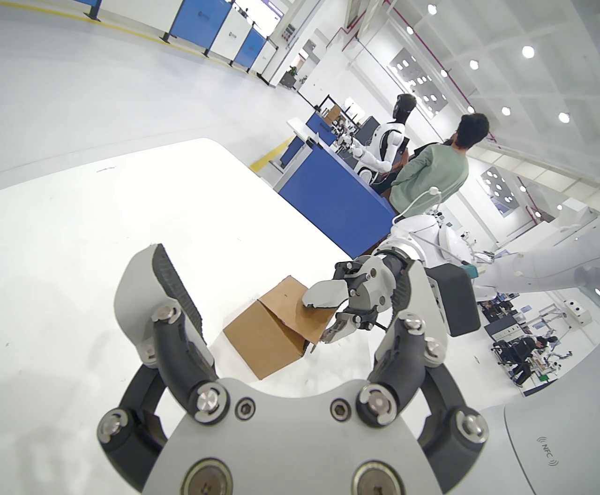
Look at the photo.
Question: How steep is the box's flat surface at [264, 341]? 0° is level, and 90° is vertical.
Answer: 84°

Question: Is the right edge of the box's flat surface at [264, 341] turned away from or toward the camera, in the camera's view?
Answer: Toward

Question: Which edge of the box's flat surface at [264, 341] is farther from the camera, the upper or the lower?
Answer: Lower

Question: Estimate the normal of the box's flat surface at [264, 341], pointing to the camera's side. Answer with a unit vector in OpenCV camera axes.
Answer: x=-0.38, y=0.14, z=-0.92

